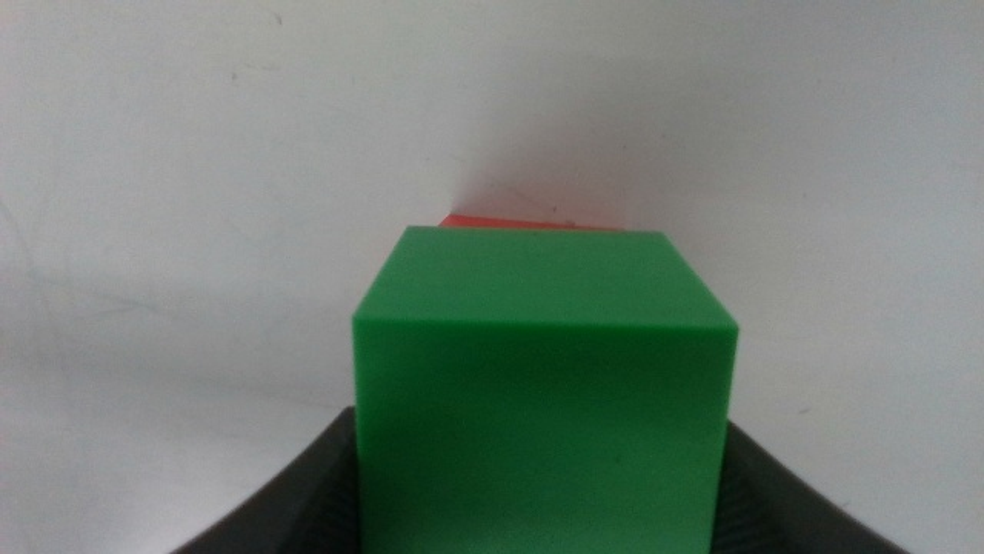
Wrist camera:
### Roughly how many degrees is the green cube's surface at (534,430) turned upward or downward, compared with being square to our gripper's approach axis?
Up by 8 degrees

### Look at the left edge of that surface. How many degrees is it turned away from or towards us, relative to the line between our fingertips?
Away by 2 degrees

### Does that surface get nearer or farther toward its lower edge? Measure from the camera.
Farther

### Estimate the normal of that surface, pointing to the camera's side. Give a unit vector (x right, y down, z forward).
(-0.03, 0.21, -0.98)

